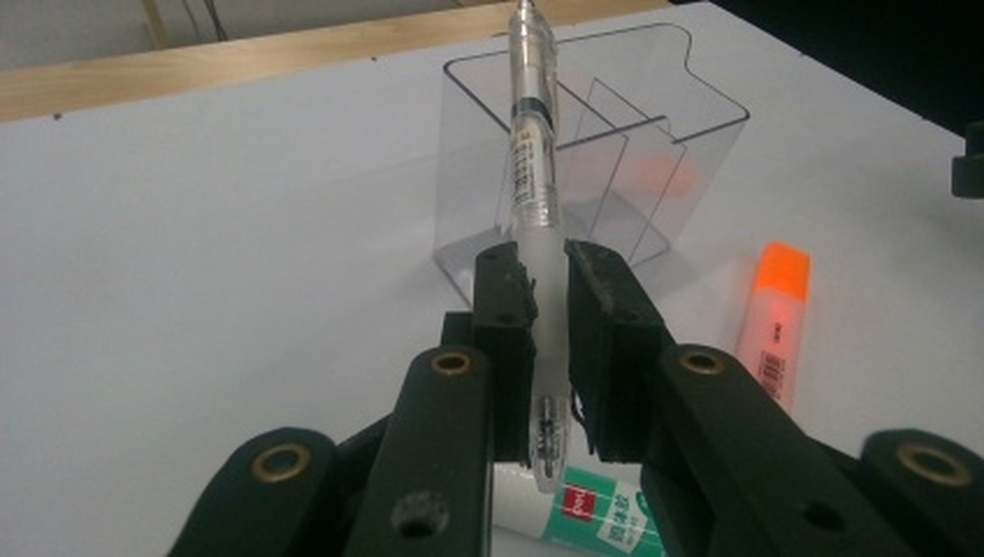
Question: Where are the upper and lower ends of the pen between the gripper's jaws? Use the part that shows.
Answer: <527, 0> and <556, 490>

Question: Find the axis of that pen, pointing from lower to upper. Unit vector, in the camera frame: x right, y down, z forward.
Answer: x=0.00, y=-0.88, z=0.47

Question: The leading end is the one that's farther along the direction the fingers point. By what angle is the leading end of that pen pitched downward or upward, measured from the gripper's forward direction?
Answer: 44 deg upward

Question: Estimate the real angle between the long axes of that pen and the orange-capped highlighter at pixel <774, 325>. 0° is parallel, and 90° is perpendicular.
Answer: 29 deg

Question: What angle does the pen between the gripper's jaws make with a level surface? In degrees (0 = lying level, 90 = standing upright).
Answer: 12 deg

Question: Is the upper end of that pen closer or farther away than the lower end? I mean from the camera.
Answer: farther away

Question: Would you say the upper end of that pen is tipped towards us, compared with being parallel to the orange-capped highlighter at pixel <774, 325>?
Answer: yes

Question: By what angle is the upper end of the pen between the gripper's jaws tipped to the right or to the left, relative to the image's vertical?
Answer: 3 deg to the left

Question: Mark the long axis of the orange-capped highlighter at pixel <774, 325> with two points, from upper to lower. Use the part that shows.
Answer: <783, 242> and <765, 408>

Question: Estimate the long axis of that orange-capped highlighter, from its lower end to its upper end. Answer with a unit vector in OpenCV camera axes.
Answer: x=0.42, y=-0.66, z=0.62

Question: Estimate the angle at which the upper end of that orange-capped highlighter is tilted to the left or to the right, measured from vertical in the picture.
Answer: 6 deg to the right

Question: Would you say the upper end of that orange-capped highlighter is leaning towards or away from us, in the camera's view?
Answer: away from us

